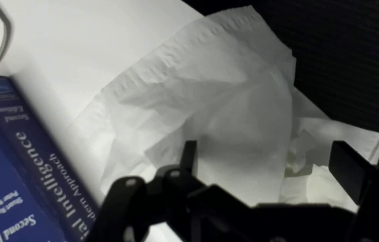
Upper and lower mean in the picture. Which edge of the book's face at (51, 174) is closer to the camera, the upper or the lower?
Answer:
lower
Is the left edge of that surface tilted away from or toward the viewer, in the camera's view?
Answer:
toward
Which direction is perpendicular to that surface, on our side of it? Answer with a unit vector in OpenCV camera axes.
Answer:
(0.84, -0.50, -0.22)
